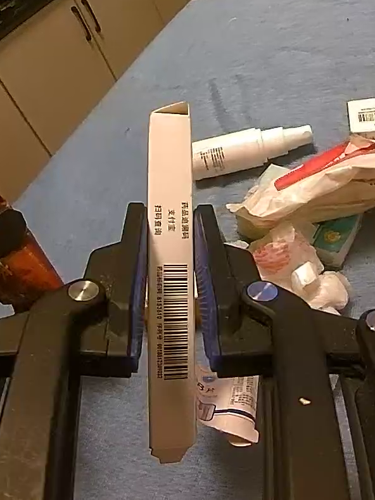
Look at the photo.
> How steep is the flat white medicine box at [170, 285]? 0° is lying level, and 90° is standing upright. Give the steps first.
Ends: lower [173, 462]; upper [167, 102]
Axis, upper to lower (right, down, forward): x=0.03, y=1.00, z=-0.08
Up: x=-0.32, y=-0.54, z=-0.77
Result: 29°
